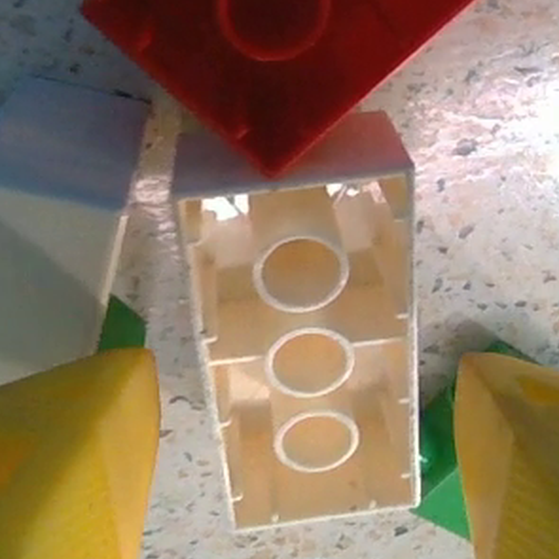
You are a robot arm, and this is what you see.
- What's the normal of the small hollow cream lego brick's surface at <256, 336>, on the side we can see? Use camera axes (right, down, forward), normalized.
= [0.08, 0.59, -0.81]
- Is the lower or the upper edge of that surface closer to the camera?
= The upper edge
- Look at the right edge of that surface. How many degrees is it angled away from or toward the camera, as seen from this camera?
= 4 degrees away from the camera
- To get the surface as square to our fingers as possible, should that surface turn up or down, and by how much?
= Turn it 3 degrees down
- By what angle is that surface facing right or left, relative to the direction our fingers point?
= 7 degrees right
